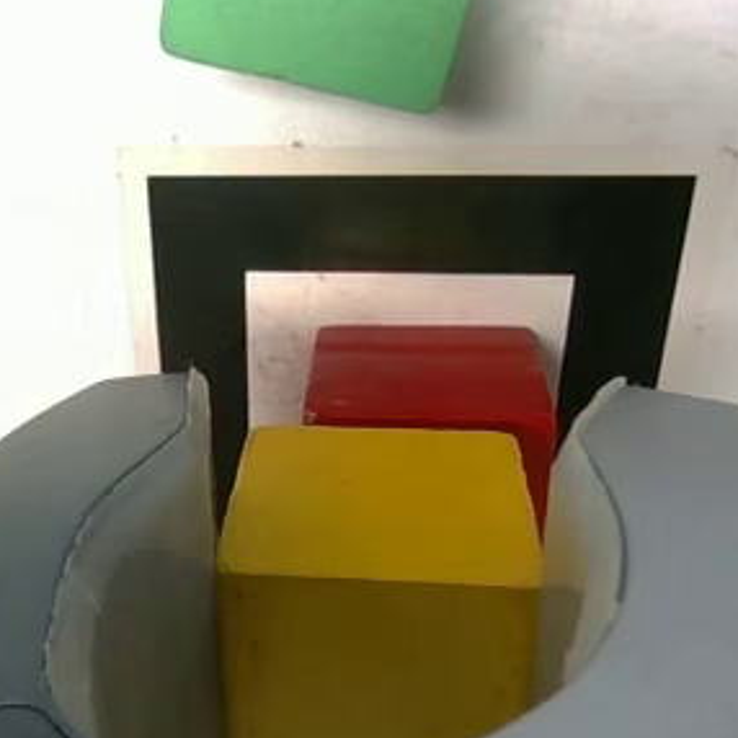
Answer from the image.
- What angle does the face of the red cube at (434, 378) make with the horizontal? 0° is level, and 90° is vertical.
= 89°.
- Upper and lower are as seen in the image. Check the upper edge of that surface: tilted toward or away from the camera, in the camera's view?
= Away.
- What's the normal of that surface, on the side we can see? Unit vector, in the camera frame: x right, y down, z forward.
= [0.02, -0.92, -0.39]
